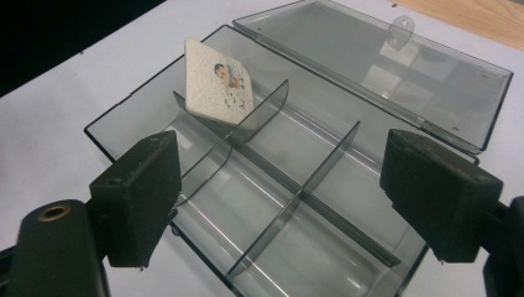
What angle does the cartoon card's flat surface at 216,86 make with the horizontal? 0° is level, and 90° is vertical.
49 deg.

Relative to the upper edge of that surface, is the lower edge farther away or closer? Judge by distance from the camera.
Closer.

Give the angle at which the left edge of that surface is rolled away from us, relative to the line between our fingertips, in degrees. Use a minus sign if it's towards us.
-43

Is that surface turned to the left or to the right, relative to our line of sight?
To the right.

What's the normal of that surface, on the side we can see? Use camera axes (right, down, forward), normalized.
x=0.69, y=-0.32, z=-0.64

